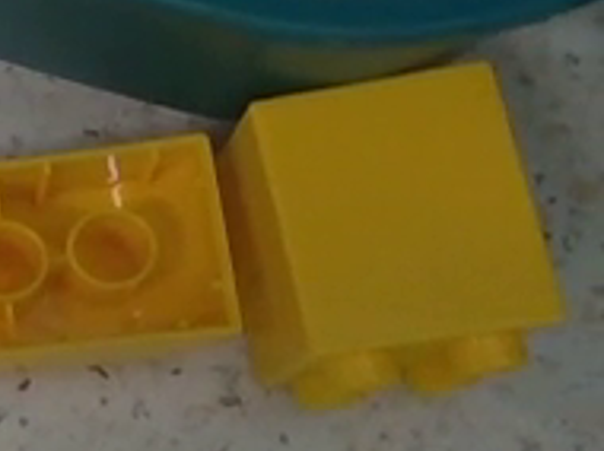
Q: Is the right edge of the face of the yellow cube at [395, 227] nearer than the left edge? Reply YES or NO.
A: NO
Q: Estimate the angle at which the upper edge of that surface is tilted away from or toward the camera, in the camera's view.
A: 14° away.
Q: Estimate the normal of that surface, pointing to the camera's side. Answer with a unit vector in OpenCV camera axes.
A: x=0.22, y=-0.24, z=-0.95
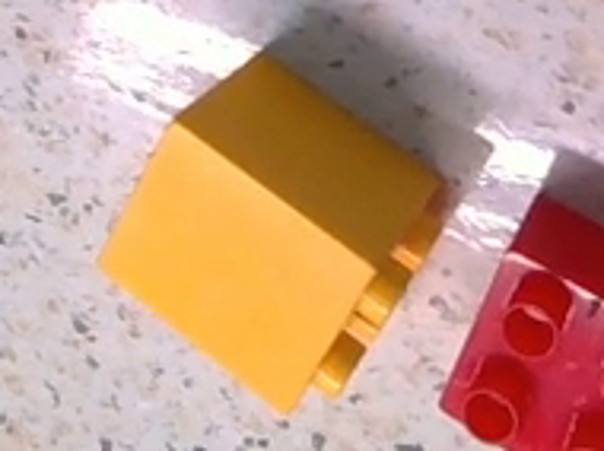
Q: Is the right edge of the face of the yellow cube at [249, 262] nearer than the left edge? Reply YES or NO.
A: YES
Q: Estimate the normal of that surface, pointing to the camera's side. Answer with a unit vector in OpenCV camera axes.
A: x=-0.40, y=0.42, z=-0.82
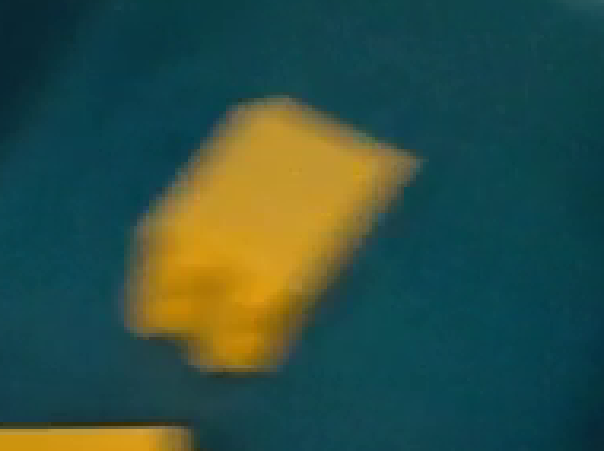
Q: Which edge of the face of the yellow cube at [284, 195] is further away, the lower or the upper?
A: Upper.
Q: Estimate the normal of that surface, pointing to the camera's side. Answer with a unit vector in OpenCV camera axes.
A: x=0.20, y=-0.56, z=-0.80
